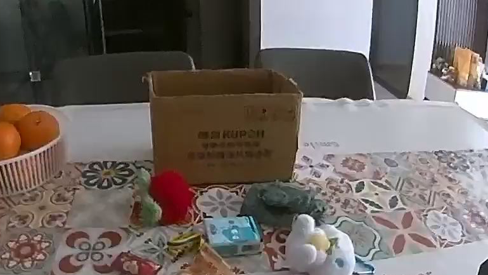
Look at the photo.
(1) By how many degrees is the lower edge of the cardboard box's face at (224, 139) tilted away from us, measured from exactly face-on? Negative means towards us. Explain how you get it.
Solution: Normal (right, down, forward): x=0.21, y=0.43, z=-0.88
Result: 26
